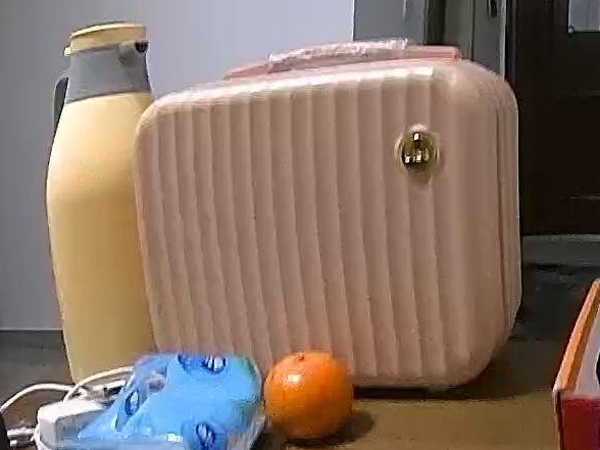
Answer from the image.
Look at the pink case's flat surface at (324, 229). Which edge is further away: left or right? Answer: Left
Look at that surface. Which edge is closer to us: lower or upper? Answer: Upper
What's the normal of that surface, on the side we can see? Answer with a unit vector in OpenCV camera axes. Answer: [-0.43, 0.17, -0.89]
